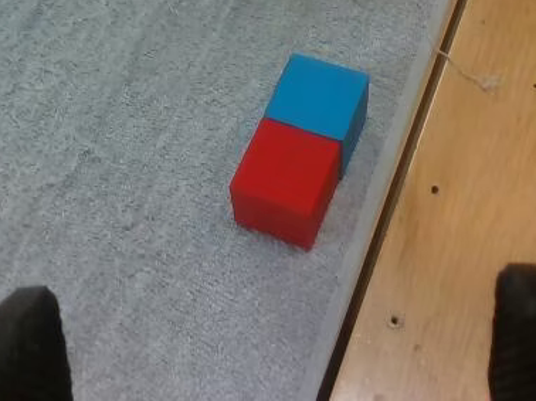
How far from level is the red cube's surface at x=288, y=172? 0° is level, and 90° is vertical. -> 7 degrees
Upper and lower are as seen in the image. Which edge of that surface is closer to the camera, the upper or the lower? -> lower
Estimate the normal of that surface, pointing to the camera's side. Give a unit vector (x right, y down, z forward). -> [-0.09, -0.34, -0.94]
